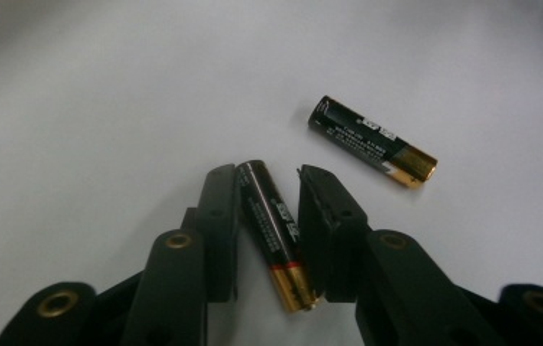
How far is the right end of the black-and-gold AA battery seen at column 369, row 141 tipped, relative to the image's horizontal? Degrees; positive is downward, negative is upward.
32
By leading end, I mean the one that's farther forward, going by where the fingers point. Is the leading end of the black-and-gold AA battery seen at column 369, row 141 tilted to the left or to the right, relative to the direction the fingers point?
left
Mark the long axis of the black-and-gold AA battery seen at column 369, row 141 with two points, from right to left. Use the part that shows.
column 428, row 178 and column 315, row 108
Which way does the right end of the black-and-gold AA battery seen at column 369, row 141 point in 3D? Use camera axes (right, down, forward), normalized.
(0.82, 0.56, -0.12)
